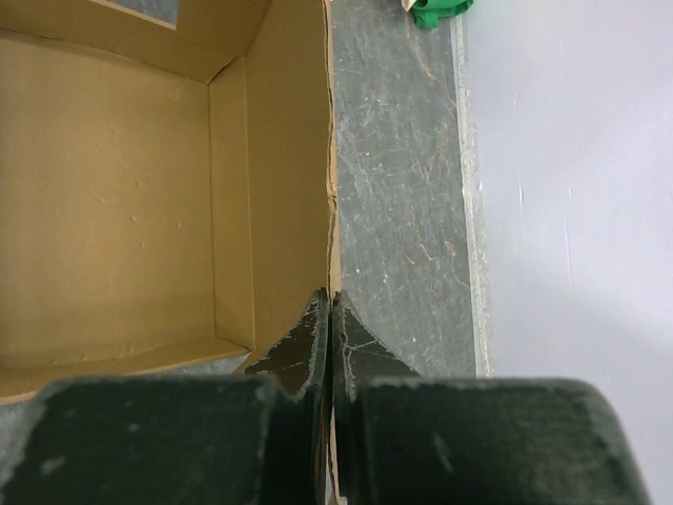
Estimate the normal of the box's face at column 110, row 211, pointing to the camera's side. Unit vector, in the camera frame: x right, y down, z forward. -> x=0.55, y=0.01, z=-0.83
